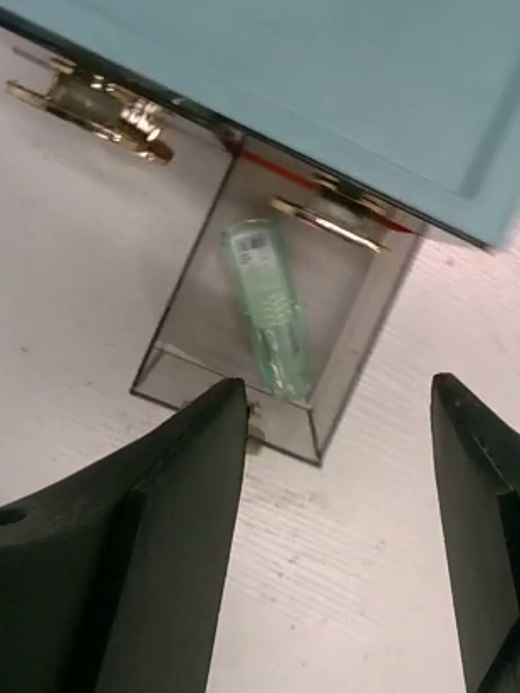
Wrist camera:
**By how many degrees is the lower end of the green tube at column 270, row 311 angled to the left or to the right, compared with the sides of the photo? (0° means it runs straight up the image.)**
13° to the right.

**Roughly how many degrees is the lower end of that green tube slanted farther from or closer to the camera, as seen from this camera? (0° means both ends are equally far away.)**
19° farther from the camera.

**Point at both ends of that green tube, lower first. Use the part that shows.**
column 291, row 403 and column 250, row 219

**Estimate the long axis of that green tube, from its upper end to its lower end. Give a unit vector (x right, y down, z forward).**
[0.21, 0.91, 0.36]

